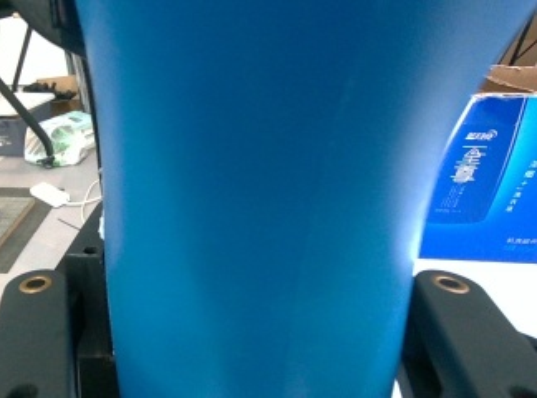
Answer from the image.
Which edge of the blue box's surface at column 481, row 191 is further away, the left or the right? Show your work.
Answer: Normal (right, down, forward): [0.08, 0.54, -0.83]
Result: Right.
